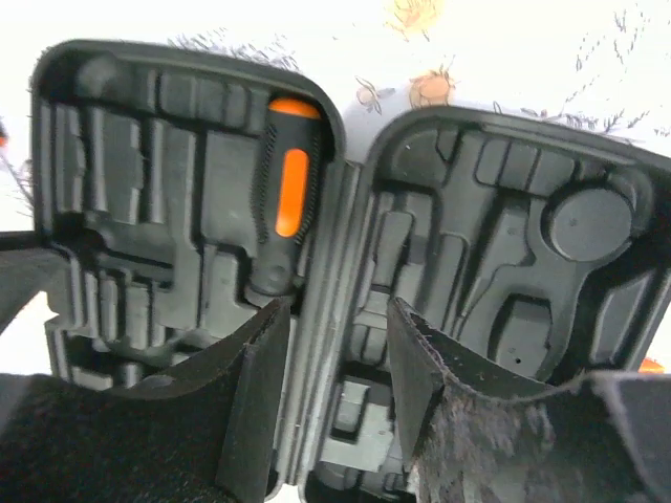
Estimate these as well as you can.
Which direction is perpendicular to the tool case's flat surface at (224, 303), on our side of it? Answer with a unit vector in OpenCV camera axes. [-0.09, 0.29, -0.95]
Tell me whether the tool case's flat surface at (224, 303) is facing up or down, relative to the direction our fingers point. Up
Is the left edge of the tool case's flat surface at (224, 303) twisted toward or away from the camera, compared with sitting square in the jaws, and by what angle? Away by 4 deg
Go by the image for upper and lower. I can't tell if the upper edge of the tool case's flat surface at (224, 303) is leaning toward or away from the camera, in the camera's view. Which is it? Toward
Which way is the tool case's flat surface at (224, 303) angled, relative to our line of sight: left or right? Left
